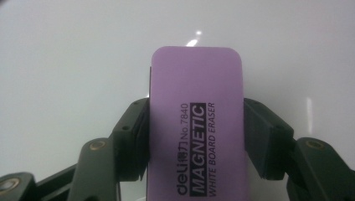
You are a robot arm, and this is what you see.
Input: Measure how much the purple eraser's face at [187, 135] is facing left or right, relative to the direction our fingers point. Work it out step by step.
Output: Normal (right, down, forward): (-0.05, -0.15, -0.99)
Fingers: (0.00, -0.32, 0.95)
Result: left by 3°
